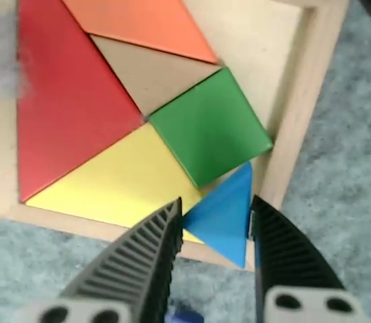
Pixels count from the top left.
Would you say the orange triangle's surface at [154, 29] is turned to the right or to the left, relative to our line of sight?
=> left
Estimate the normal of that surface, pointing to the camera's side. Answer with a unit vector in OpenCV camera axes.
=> (-0.12, 0.35, -0.93)
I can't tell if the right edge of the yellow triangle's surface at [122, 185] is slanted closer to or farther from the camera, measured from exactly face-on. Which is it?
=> closer
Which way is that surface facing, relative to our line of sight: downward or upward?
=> down
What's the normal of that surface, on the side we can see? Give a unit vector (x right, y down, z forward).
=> (-0.15, 0.37, -0.92)
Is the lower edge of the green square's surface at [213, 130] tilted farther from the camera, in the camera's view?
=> yes
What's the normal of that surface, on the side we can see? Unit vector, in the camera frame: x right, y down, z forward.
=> (-0.13, 0.35, -0.93)
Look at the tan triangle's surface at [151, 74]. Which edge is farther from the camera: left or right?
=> left
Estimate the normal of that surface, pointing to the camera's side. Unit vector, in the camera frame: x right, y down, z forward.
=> (-0.14, 0.36, -0.92)
